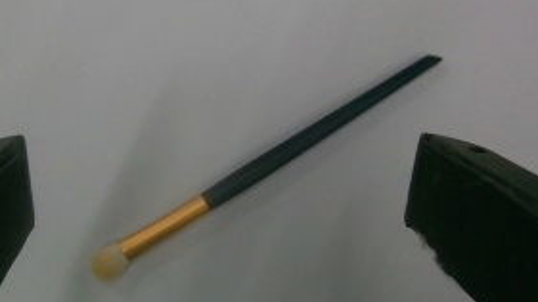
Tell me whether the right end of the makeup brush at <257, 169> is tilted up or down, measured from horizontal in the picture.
up
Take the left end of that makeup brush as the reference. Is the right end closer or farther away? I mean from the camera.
farther away
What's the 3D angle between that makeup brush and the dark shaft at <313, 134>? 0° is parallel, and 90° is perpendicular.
1 degree
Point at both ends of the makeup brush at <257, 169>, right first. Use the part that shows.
<437, 56> and <93, 272>
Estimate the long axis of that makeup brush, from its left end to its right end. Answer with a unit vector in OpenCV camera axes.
[0.82, -0.53, 0.19]
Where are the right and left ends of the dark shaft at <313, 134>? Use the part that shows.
<437, 55> and <206, 201>
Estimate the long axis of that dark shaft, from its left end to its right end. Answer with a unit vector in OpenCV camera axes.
[0.82, -0.53, 0.21]
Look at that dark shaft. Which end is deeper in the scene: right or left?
right
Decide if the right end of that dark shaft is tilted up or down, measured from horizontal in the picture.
up
